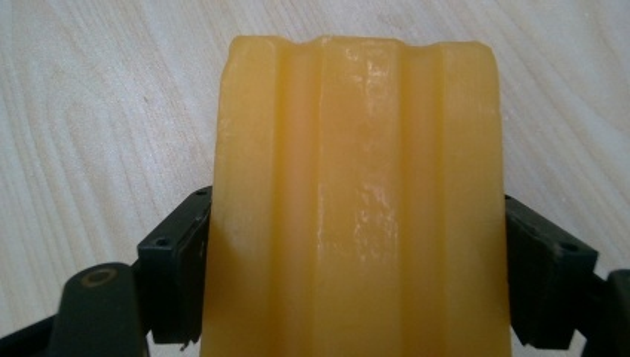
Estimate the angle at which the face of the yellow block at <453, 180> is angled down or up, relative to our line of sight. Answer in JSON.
{"direction": "up", "degrees": 3}
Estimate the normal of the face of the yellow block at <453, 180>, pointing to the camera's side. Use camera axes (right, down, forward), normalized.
x=-0.04, y=-0.06, z=-1.00
